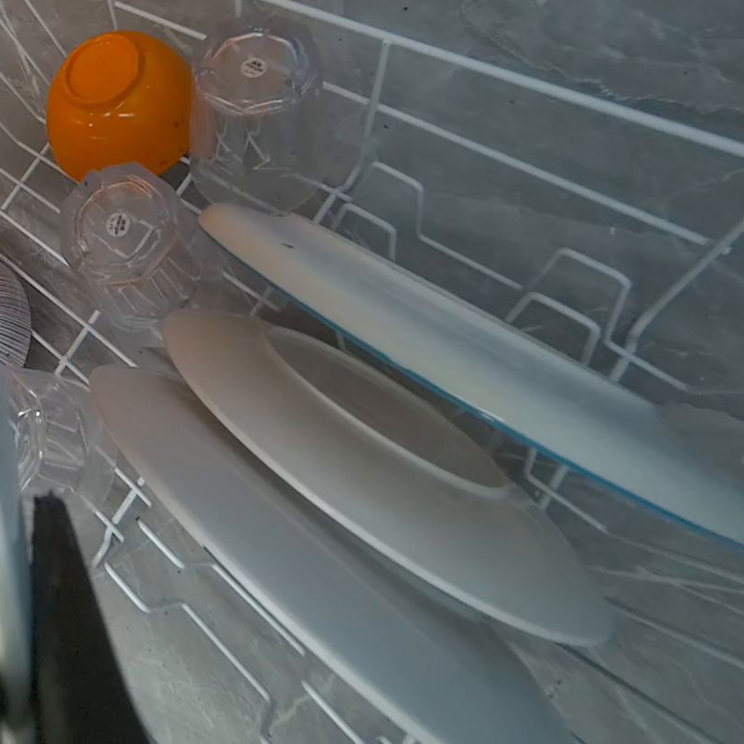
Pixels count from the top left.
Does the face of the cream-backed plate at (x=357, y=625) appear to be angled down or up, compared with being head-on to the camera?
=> Up.
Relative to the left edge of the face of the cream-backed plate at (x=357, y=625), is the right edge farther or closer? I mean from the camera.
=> Farther.
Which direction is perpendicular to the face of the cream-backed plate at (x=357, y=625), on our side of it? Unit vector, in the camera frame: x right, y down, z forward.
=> x=0.53, y=-0.76, z=-0.38
